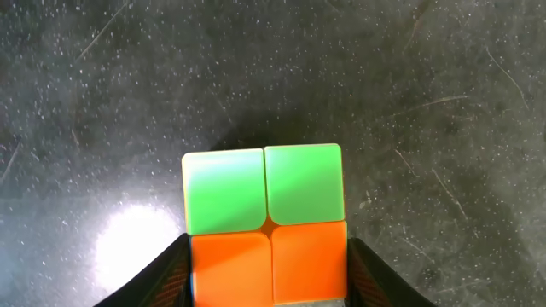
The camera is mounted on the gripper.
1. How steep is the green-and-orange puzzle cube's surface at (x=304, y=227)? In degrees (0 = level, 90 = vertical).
4 degrees.
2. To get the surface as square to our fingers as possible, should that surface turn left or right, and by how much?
Turn it 6 degrees left.
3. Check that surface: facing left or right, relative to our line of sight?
Right.
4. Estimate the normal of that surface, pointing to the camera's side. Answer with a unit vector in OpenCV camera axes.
[0.09, -0.09, -0.99]
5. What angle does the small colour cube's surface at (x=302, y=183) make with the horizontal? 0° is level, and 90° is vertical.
3 degrees.
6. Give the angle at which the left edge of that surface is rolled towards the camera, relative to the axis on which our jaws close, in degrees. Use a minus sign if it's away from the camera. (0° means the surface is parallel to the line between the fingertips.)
7
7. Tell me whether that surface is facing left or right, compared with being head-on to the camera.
Right.
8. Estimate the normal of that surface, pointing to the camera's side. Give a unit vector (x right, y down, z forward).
[0.11, -0.08, -0.99]
